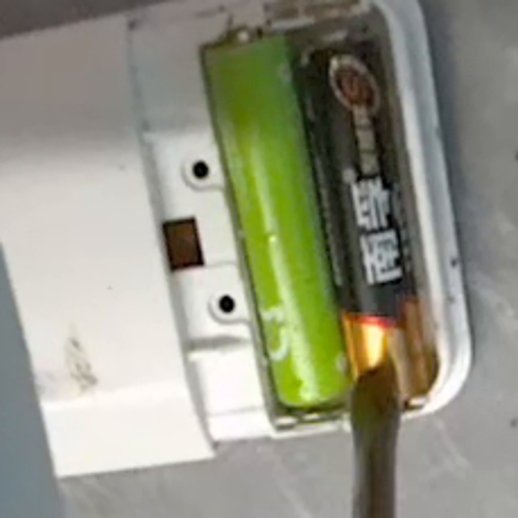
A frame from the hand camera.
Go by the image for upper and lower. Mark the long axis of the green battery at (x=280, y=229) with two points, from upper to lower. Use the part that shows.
(x=241, y=35) and (x=317, y=414)

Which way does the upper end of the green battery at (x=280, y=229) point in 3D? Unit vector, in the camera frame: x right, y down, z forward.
x=-0.21, y=-0.97, z=-0.14

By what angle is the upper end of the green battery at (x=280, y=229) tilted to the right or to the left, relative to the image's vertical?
11° to the left

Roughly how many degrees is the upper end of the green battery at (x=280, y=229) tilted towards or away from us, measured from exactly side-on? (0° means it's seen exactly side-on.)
7° towards us

